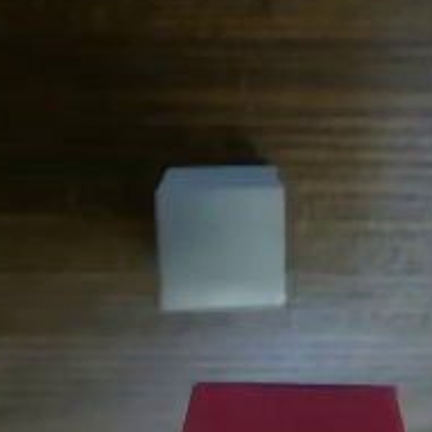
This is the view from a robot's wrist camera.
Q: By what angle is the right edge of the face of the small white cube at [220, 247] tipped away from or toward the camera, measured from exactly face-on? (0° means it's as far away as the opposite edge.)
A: away by 3°
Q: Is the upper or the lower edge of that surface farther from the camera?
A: lower
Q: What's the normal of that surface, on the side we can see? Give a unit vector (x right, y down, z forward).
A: x=0.04, y=0.22, z=-0.98
